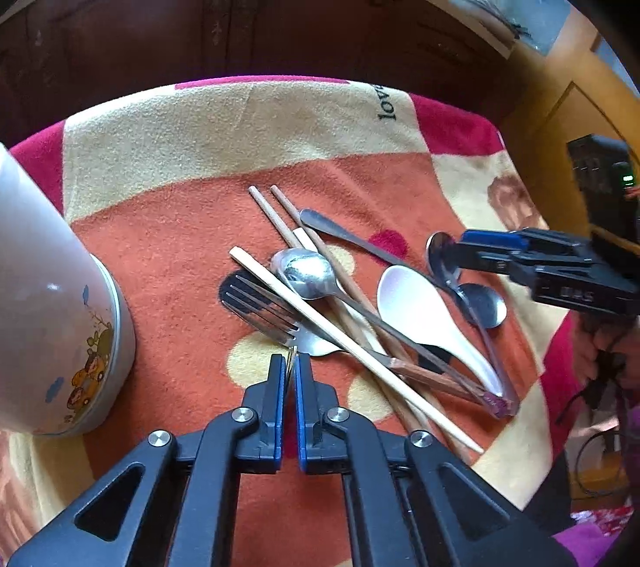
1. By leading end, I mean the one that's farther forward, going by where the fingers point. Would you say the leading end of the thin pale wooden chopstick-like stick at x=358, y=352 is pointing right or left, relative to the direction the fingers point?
Left.
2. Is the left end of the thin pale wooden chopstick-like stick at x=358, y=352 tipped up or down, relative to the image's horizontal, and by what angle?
39° up.
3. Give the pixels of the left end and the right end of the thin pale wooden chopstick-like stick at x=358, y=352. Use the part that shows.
x=231, y=248 and x=482, y=453
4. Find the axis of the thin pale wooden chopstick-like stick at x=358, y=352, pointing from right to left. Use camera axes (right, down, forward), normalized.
(-0.78, -0.61, 0.15)
